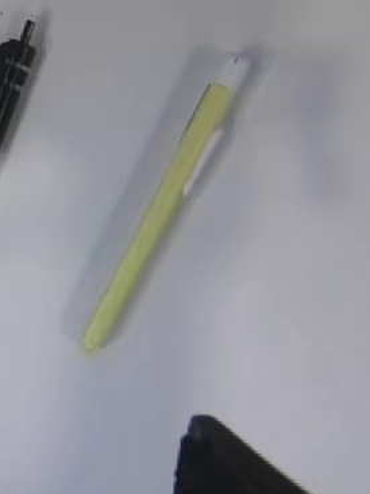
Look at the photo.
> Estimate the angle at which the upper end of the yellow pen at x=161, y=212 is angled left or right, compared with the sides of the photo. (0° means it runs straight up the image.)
right by 28 degrees
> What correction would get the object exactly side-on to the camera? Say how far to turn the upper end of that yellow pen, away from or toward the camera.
turn it away from the camera by 6 degrees
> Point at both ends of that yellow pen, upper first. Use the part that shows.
x=242, y=57 and x=89, y=350
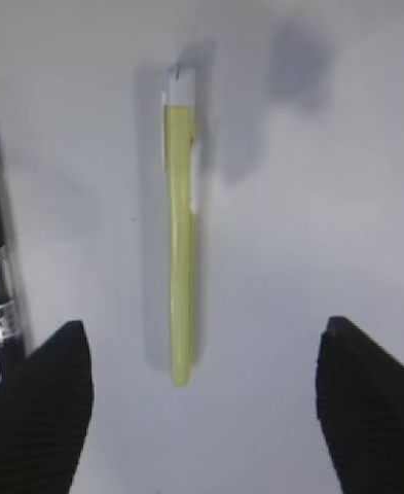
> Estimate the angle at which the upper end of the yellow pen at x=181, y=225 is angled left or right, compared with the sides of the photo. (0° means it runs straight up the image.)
left by 1 degree
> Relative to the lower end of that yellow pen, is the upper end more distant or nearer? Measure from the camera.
nearer
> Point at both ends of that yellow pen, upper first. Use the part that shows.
x=179, y=65 and x=183, y=385
